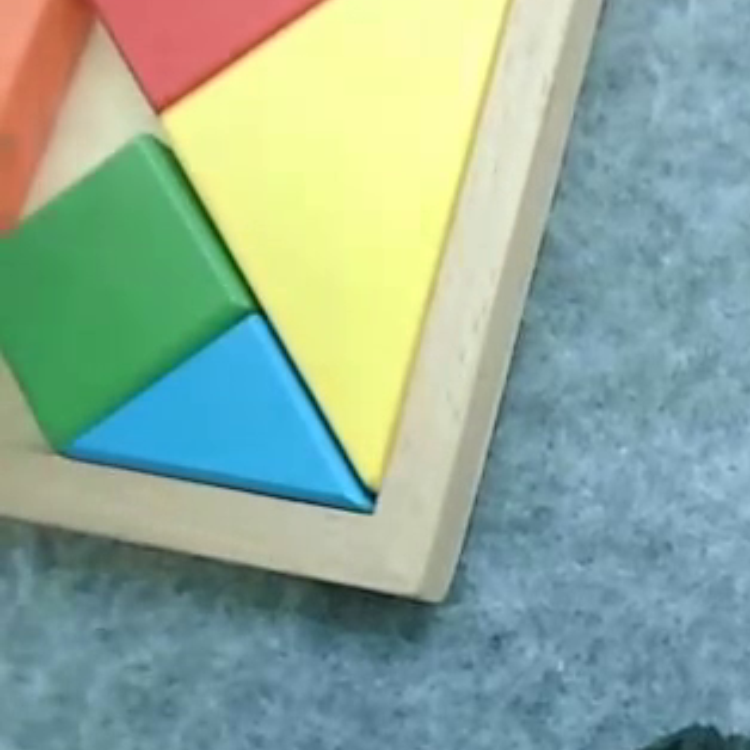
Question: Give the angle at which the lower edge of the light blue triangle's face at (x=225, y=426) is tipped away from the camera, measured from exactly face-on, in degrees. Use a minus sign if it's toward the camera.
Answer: -18

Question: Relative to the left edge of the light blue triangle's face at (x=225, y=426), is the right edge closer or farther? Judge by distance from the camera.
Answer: Closer.

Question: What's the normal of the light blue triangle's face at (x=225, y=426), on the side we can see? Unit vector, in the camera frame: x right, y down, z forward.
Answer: x=-0.48, y=-0.30, z=-0.82

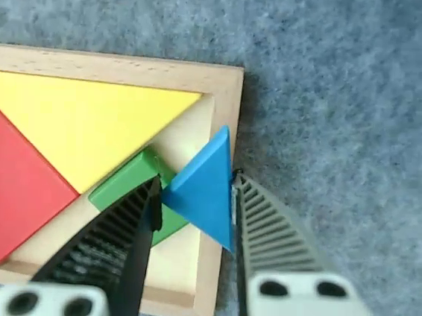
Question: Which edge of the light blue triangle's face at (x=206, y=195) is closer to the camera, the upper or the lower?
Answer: Upper.

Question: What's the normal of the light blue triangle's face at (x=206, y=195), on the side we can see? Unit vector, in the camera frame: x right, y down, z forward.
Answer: x=-0.04, y=0.42, z=-0.91

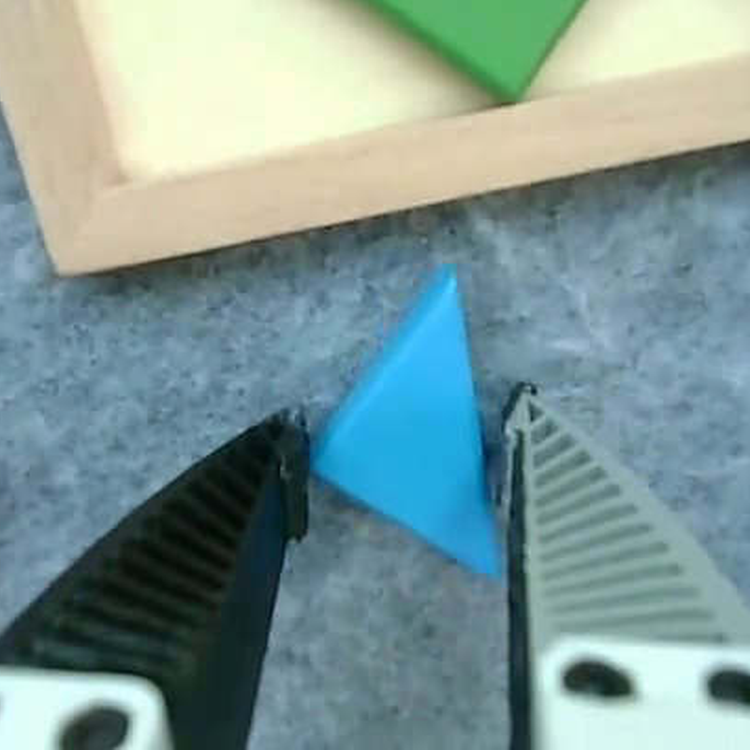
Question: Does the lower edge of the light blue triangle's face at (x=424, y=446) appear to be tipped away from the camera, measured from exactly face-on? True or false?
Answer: True.

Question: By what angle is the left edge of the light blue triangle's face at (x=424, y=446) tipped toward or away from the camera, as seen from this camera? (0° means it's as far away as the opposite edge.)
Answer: Toward by 4°.

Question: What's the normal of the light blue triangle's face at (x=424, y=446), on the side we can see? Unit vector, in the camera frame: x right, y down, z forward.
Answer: x=0.01, y=0.38, z=-0.93

